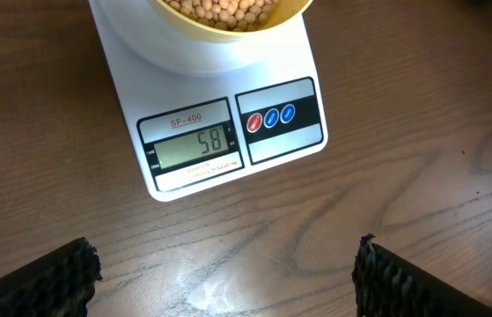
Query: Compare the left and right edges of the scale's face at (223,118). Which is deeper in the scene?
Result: The right edge.
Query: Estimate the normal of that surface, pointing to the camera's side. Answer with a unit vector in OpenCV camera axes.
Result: x=0.34, y=0.11, z=-0.93
